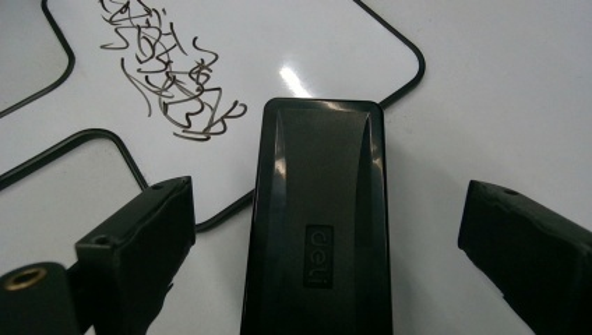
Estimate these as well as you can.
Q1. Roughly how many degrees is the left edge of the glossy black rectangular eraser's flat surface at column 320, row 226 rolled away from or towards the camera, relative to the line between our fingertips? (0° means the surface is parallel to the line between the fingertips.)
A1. 4 degrees away

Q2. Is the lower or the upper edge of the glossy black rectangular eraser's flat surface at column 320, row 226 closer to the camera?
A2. lower

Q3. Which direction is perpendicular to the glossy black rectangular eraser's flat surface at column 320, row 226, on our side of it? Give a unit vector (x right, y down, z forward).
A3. (-0.05, -0.36, -0.93)

